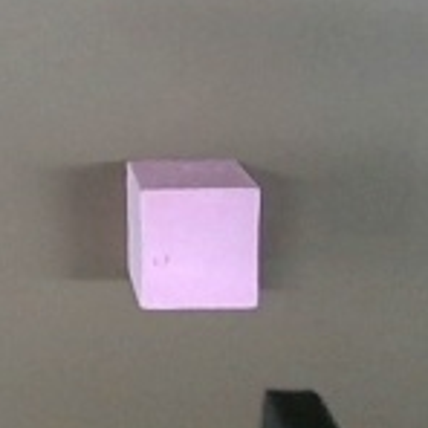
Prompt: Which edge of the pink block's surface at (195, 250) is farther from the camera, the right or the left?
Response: right

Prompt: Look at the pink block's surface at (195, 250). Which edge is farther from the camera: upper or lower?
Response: lower

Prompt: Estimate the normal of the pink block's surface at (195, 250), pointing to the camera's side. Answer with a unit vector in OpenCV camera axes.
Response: [0.17, 0.29, -0.94]

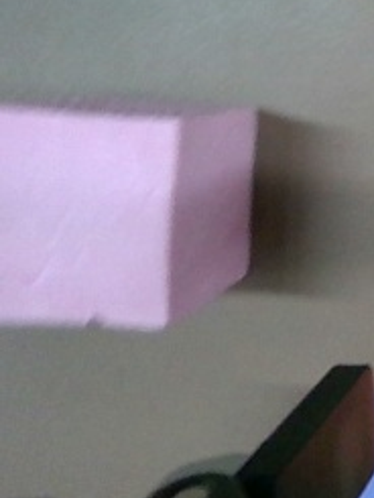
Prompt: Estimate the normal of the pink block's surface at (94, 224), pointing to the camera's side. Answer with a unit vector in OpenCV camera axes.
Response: [-0.42, 0.21, -0.88]

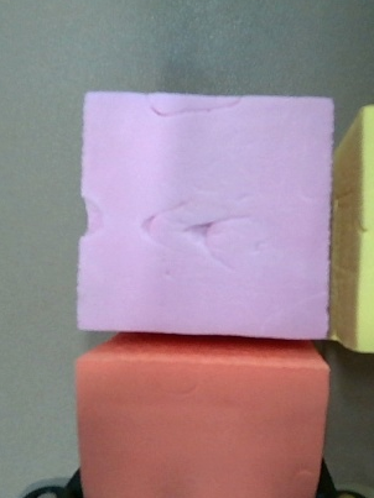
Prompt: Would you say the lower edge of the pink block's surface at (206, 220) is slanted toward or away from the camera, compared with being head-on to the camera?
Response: toward

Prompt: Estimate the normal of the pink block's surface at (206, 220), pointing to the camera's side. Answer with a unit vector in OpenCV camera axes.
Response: [-0.11, -0.12, -0.99]

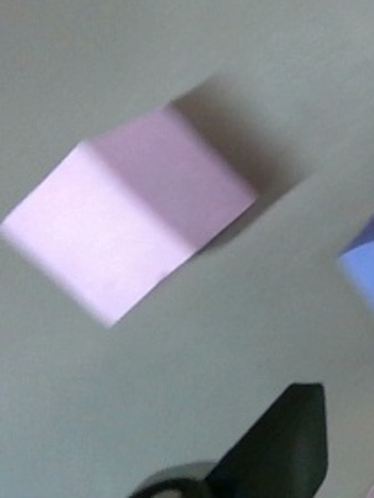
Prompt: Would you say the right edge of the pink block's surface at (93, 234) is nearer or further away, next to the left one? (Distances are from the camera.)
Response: nearer

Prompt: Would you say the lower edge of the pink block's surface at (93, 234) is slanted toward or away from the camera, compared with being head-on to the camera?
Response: away

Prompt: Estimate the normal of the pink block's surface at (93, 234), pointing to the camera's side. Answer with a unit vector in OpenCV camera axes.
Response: [-0.50, 0.44, -0.74]

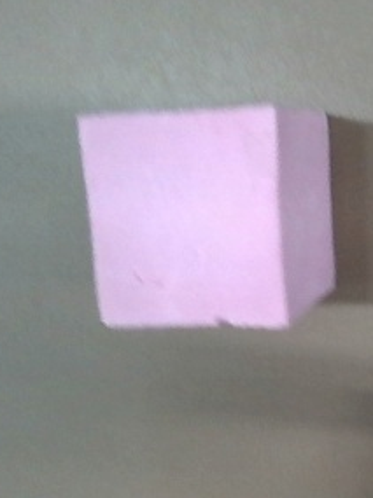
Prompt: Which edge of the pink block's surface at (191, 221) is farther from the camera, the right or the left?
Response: left

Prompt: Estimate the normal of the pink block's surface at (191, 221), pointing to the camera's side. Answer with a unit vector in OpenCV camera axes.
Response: [-0.43, 0.14, -0.89]

